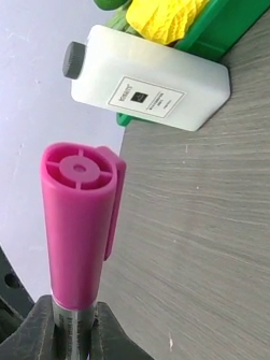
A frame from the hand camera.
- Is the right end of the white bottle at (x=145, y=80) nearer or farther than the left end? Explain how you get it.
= Ends: right (x=227, y=103); left (x=65, y=58)
Axis, left to right (right, down, forward): [0.91, 0.19, 0.37]
Result: Farther
